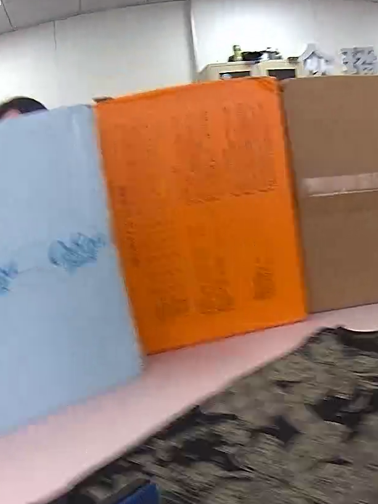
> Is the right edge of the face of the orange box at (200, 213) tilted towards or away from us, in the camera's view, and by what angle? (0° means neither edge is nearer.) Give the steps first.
Normal (right, down, forward): (0.05, 0.10, -0.99)
Result: 4 degrees away.
